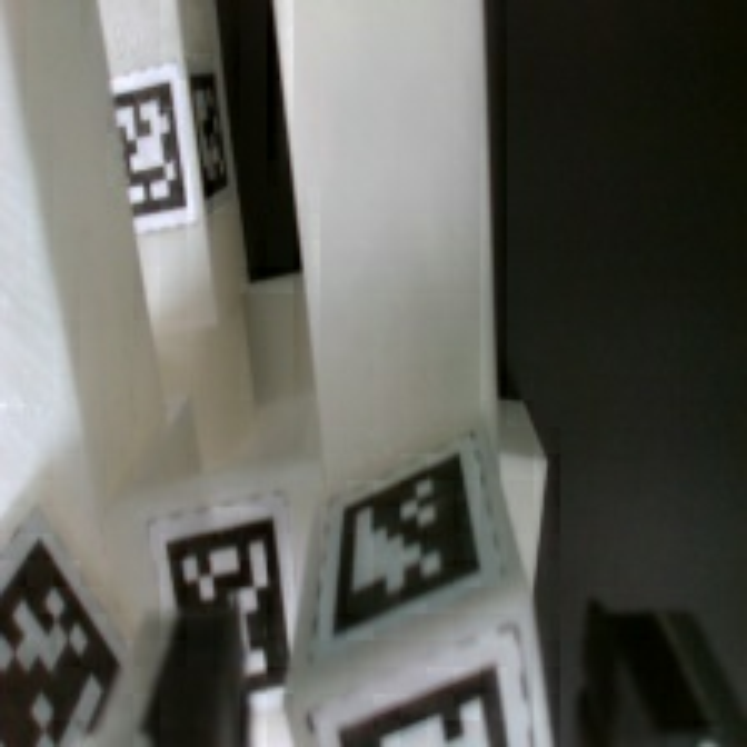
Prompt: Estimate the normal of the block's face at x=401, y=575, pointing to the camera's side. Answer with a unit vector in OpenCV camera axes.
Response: x=-0.29, y=-0.90, z=-0.34

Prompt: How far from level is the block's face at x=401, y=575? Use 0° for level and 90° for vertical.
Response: 87 degrees

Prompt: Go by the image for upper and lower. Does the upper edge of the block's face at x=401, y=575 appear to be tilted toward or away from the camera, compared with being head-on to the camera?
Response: away

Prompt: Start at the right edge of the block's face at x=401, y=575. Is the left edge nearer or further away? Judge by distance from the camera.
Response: further away

